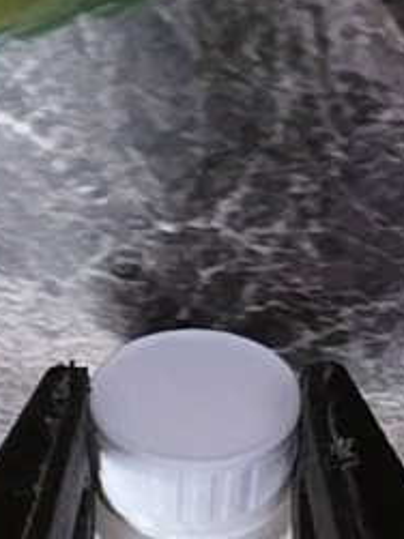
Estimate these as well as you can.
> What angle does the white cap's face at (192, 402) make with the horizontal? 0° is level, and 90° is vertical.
89 degrees
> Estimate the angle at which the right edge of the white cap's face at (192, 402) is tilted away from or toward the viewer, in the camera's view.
Toward by 1 degree
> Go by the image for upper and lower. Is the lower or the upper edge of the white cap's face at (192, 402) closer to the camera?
Lower
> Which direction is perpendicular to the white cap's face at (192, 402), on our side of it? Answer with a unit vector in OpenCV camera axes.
[0.00, -0.82, -0.57]
